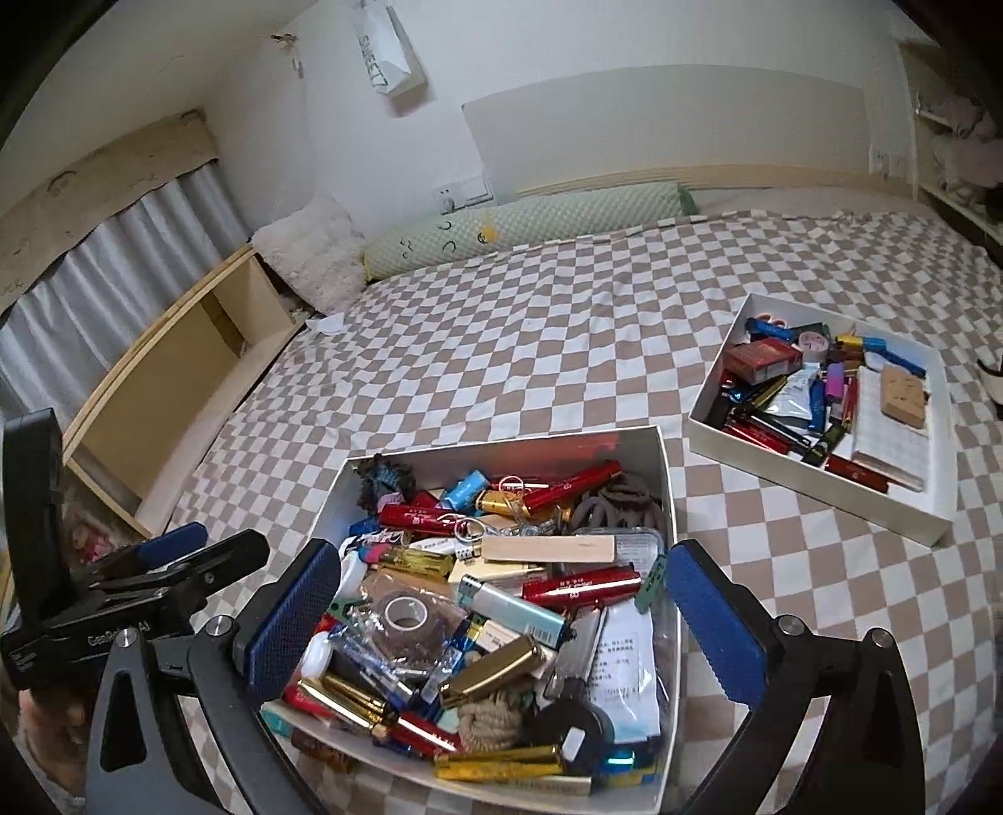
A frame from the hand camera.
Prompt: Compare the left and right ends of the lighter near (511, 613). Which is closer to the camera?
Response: the right end

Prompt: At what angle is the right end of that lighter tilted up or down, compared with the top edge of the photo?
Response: down by 25 degrees

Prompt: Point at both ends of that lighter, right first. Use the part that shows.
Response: (566, 637) and (457, 586)

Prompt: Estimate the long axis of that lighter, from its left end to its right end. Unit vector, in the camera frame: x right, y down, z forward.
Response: x=0.83, y=0.18, z=-0.52

